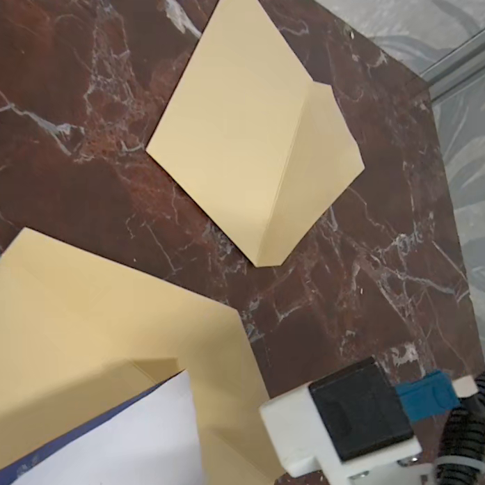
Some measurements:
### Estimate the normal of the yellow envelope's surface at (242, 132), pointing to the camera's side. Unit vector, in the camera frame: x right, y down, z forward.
[0.73, -0.39, -0.56]

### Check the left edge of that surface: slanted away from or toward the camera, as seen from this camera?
Toward.

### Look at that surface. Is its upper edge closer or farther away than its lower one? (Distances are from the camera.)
Farther away.

